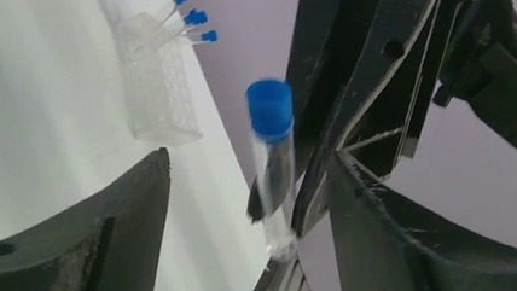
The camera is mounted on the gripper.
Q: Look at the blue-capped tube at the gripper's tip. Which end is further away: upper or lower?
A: lower
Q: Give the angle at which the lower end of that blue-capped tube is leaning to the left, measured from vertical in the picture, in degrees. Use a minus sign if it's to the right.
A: -4
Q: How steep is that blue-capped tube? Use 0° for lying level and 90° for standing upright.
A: 22°
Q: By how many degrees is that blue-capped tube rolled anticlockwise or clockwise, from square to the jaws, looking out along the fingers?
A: anticlockwise by 4°
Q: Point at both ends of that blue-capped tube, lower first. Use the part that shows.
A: 281,260 and 270,79
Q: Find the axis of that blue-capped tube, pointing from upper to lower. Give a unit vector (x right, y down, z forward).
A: [0.07, 0.70, 0.72]
